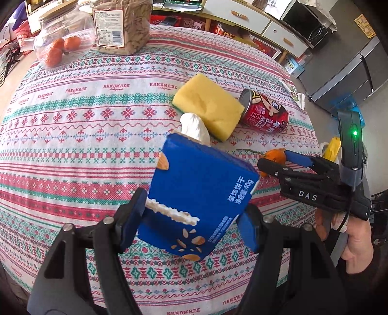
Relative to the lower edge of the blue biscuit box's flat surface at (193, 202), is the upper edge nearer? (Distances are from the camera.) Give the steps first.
Normal (right, down, forward): x=-0.09, y=0.25, z=-0.97
Result: yes

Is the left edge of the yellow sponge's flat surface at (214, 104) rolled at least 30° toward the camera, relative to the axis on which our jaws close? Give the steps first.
Normal (right, down, forward): x=0.30, y=-0.20, z=-0.93
Line between the fingertips: x=1.00, y=0.01, z=0.06
Result: no

